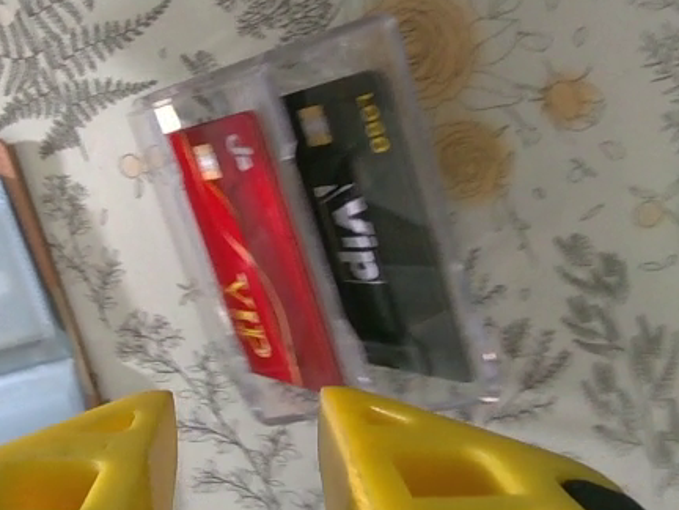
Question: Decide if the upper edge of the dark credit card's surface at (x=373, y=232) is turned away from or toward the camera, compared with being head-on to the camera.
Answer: toward

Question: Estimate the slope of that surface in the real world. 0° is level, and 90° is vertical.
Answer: 46°

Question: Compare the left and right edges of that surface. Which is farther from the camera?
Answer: left

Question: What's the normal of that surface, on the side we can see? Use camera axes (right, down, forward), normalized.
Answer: [-0.64, 0.41, -0.66]

